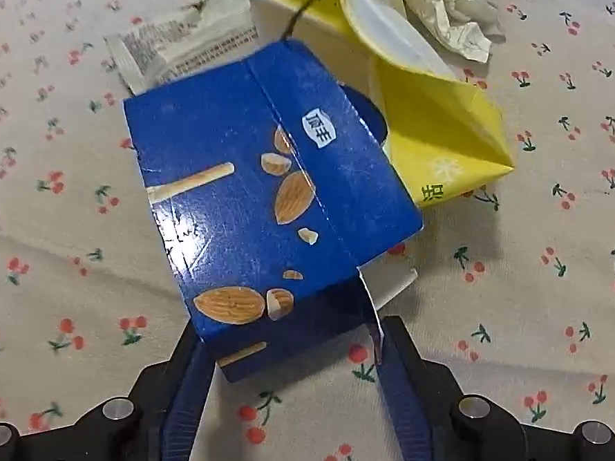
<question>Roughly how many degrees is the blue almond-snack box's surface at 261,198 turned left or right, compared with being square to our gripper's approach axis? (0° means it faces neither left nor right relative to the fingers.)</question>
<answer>3 deg left</answer>
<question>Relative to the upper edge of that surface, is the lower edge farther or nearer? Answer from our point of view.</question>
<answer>nearer</answer>
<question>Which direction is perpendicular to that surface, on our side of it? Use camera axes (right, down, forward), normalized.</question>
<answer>x=-0.02, y=-0.38, z=-0.93</answer>
